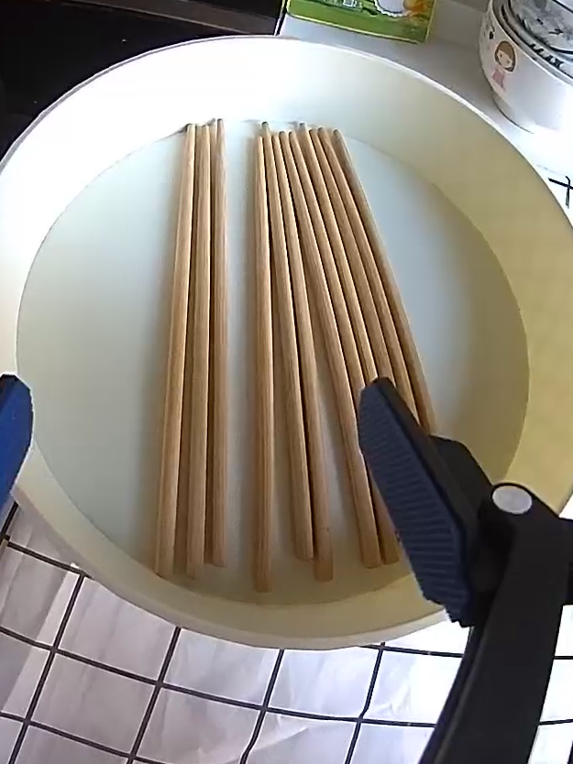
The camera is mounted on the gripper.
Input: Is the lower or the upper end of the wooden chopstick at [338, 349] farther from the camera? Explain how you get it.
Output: Ends: lower [368, 567]; upper [294, 131]
Axis, upper to lower (right, down, forward): [0.13, 0.95, -0.29]
Result: The upper end.
